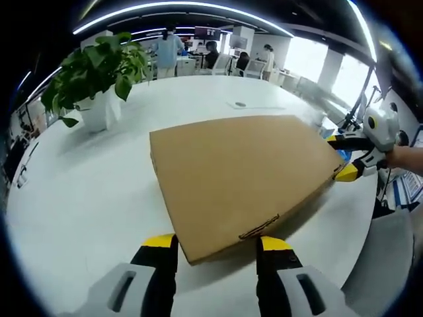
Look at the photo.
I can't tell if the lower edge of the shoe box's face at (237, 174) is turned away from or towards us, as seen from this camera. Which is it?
towards

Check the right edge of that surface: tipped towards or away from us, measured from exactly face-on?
away

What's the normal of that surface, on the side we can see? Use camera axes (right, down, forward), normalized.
x=0.08, y=-0.70, z=-0.71

